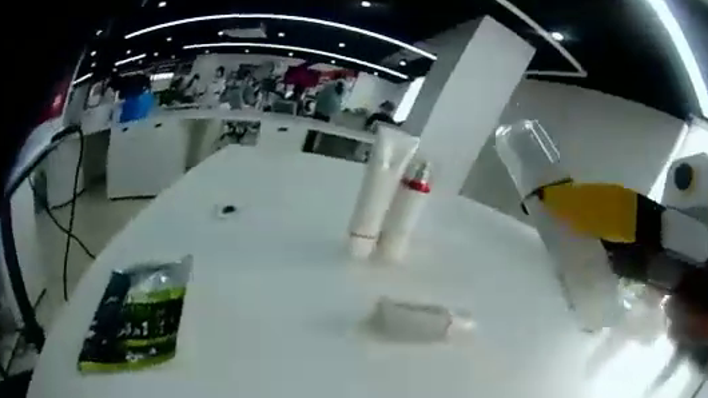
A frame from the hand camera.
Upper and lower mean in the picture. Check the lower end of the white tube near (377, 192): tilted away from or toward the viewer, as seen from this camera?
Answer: Away
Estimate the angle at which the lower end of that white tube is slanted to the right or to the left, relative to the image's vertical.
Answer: Left by 19 degrees
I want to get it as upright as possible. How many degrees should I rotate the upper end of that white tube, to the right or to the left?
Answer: Turn it right by 2 degrees
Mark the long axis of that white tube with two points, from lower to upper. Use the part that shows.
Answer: (356, 257) and (400, 130)
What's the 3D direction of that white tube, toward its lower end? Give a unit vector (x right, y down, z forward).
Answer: (-0.26, 0.93, 0.26)
